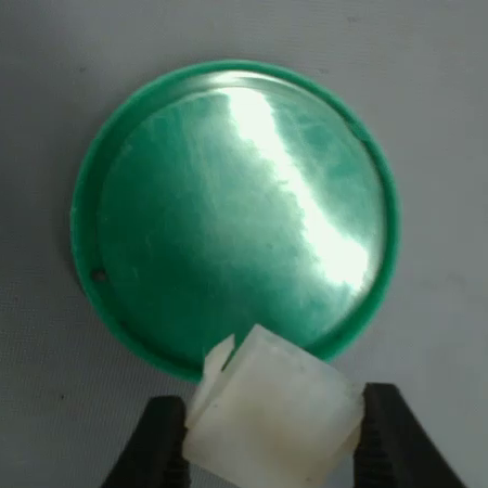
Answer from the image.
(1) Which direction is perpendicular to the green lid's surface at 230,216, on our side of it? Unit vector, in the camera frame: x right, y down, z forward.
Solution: [0.07, 0.18, -0.98]
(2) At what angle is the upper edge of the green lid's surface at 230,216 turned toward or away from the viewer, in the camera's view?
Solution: 8 deg toward
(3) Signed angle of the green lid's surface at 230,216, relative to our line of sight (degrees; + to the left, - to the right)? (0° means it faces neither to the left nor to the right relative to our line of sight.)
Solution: -3
